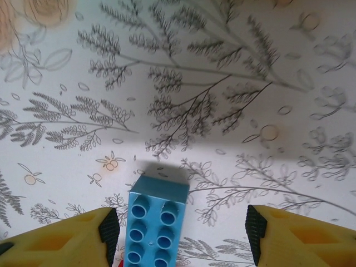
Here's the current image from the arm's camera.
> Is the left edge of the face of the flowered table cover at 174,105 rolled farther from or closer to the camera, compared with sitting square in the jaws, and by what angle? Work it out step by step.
Normal (right, down, forward): [-0.17, 0.28, -0.95]
Line between the fingertips: [1.00, -0.02, -0.01]
Result: farther by 10 degrees
